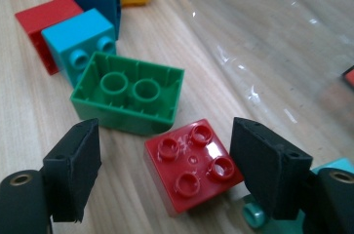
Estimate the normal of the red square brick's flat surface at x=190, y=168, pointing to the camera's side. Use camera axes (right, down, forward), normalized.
[0.16, -0.45, -0.88]
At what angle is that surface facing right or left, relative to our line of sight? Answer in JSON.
{"direction": "right", "degrees": 13}
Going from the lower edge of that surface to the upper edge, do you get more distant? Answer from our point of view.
Yes
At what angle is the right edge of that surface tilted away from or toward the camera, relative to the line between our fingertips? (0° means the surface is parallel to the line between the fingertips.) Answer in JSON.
{"direction": "away", "degrees": 2}
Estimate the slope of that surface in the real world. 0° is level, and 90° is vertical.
2°
